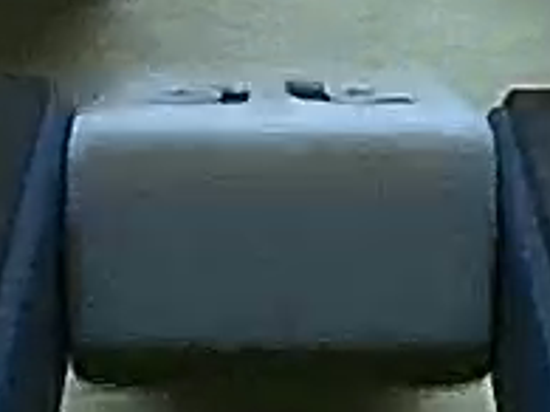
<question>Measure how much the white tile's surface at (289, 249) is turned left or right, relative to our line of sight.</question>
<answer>0°</answer>
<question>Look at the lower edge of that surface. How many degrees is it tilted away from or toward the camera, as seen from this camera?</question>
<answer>2° toward the camera</answer>
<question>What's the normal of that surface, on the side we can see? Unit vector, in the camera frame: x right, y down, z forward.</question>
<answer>(-0.01, -0.06, -1.00)</answer>
